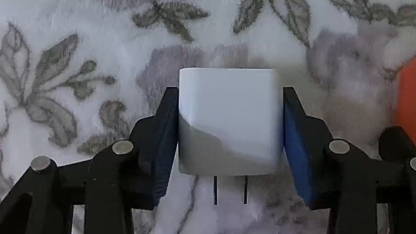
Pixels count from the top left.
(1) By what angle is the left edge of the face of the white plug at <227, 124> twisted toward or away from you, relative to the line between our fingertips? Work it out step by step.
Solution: Normal (right, down, forward): x=-0.06, y=0.06, z=-1.00
Line between the fingertips: x=1.00, y=0.01, z=-0.05
Result: 0°.
